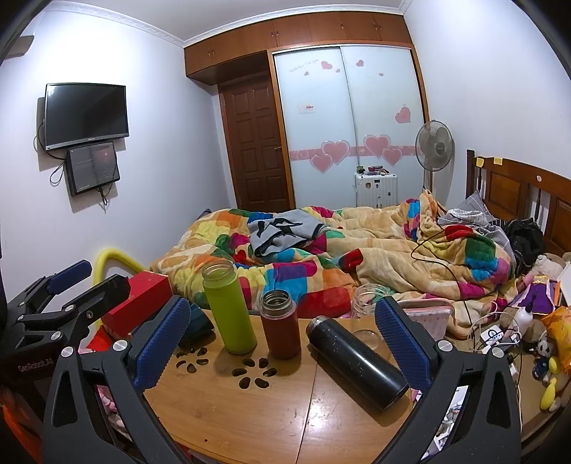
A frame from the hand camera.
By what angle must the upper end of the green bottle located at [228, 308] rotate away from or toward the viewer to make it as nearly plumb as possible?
turn it 2° toward the viewer
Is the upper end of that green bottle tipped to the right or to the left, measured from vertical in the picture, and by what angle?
18° left
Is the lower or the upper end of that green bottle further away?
lower
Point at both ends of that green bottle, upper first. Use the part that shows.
[215, 261] and [244, 353]
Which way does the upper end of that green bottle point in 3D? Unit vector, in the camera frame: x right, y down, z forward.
x=-0.13, y=-0.95, z=-0.29
